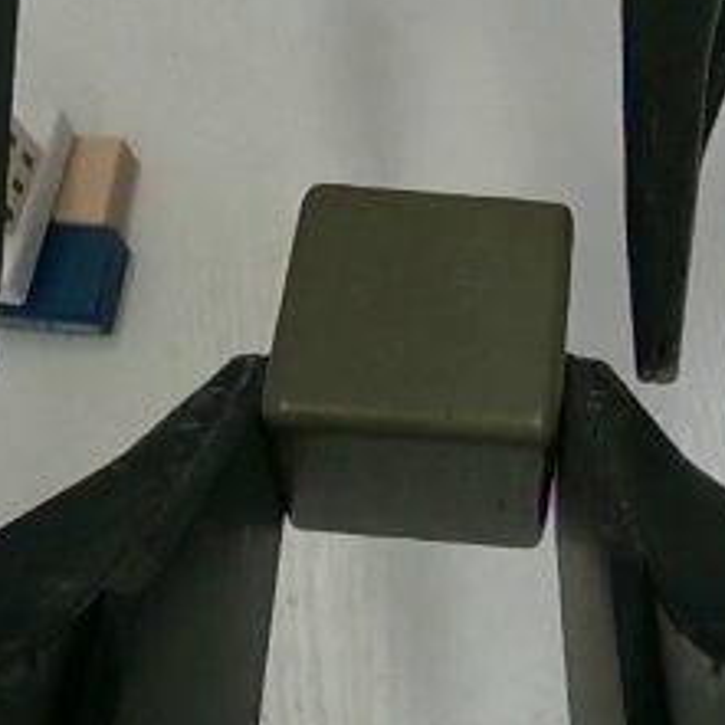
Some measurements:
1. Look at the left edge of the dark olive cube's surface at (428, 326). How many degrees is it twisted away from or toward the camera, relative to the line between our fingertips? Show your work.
Normal (right, down, forward): [-0.07, -0.43, -0.90]
Line between the fingertips: [1.00, 0.01, -0.07]
Result: 0 degrees
